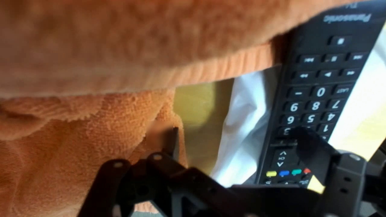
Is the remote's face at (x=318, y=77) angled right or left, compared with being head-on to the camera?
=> right
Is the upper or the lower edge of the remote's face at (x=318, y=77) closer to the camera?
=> upper
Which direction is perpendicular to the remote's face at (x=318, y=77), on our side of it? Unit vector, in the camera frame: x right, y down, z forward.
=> x=0.08, y=0.55, z=-0.83
